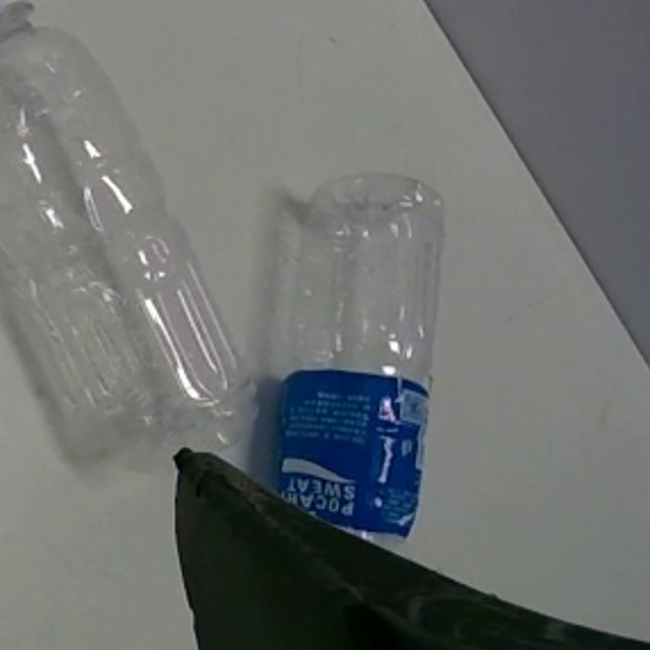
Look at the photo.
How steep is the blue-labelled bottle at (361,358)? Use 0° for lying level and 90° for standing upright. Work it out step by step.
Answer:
Ends: lower (340,536); upper (382,176)
Axis, upper to lower (right, down, forward): (-0.10, 0.95, -0.29)
Up: (0.75, -0.10, -0.65)
Result: 1°.
